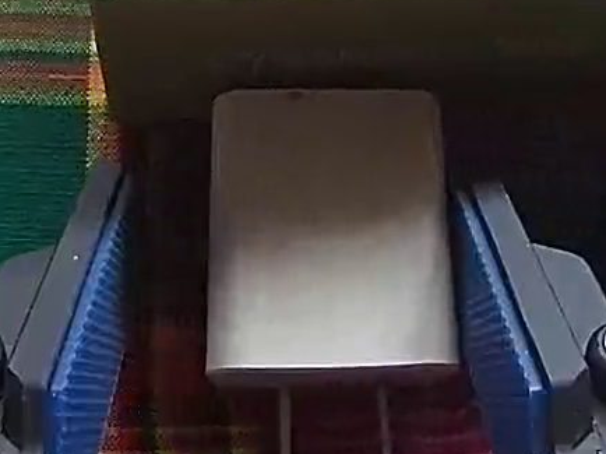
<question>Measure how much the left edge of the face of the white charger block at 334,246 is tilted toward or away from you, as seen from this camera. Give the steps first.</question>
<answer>Normal (right, down, forward): x=0.08, y=-0.36, z=-0.93
Result: 7° toward</answer>
